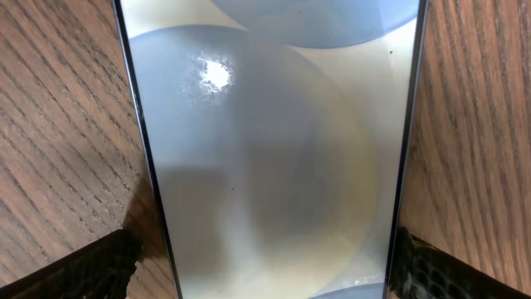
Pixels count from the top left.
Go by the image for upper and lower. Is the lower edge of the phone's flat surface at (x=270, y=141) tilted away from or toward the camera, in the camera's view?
away from the camera
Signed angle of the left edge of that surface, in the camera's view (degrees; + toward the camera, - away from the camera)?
2
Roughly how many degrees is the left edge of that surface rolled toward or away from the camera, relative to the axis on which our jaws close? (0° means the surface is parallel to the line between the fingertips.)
2° toward the camera
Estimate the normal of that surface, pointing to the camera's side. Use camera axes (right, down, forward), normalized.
(0.02, 0.31, -0.95)
